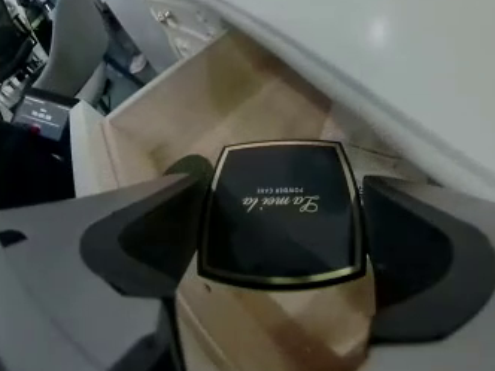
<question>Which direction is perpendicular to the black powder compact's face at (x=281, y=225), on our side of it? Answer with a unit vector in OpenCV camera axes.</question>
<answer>(-0.24, -0.22, -0.95)</answer>
